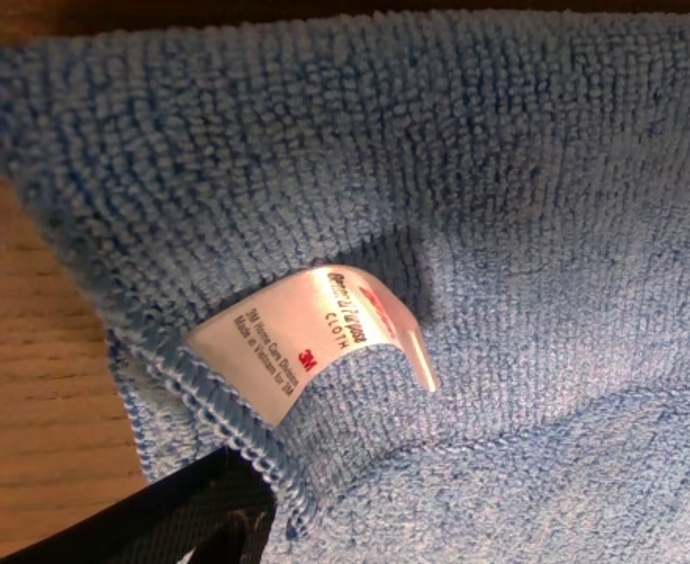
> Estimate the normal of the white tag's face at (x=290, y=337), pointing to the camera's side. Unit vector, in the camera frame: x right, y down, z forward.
(0.13, 0.47, -0.87)
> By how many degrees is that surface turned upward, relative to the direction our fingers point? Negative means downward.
-5
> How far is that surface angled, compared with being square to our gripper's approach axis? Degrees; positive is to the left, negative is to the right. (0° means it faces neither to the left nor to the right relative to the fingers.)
-23
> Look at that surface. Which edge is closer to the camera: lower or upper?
upper
